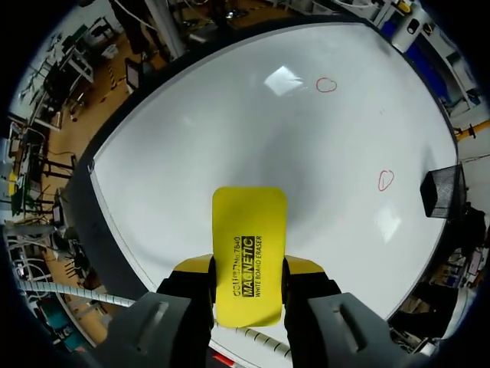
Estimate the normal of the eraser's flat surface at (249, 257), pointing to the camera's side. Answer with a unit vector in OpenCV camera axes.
(0.00, -0.19, -0.98)
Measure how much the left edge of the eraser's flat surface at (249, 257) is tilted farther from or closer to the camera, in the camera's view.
Closer to the camera by 2°.
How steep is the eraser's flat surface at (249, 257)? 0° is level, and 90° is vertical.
5°.
